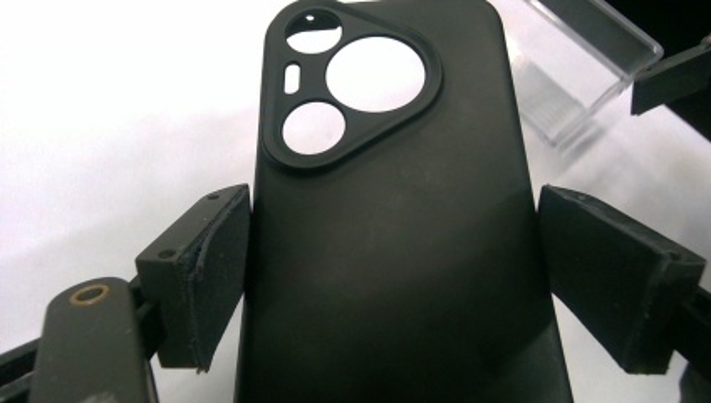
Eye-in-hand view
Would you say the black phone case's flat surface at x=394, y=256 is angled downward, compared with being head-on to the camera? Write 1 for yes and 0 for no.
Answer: 0
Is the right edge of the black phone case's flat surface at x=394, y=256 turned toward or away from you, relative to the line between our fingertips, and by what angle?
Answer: 1 degree toward
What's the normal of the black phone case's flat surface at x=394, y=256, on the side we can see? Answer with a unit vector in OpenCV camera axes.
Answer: x=-0.02, y=-0.34, z=-0.94
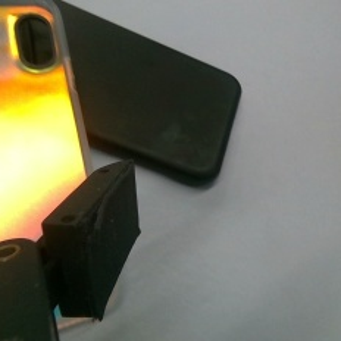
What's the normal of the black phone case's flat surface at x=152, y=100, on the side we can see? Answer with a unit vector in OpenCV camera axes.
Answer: x=0.16, y=-0.41, z=-0.90
